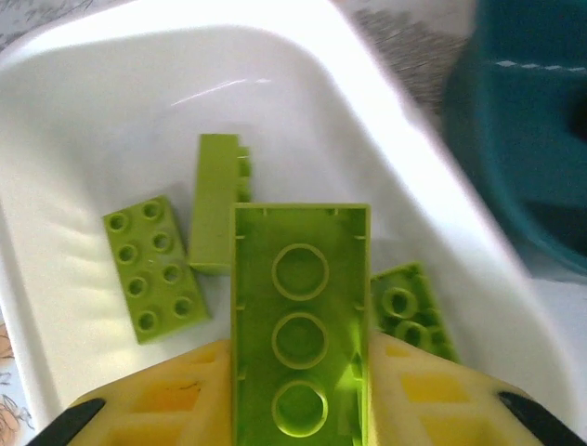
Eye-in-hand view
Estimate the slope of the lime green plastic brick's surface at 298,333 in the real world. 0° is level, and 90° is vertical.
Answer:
10 degrees.
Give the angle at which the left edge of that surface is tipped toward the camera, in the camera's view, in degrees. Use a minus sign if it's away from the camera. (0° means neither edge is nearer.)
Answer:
1
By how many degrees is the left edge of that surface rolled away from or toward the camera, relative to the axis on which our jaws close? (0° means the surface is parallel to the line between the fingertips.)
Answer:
Toward the camera by 1 degree.
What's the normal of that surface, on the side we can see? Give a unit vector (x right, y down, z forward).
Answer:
[0.00, -0.10, -0.99]
